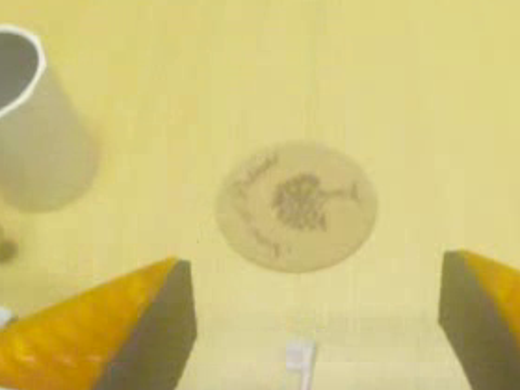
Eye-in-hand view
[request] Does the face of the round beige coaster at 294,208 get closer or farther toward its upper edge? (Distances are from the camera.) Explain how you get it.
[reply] Normal (right, down, forward): x=-0.06, y=-0.43, z=-0.90
Result: Farther
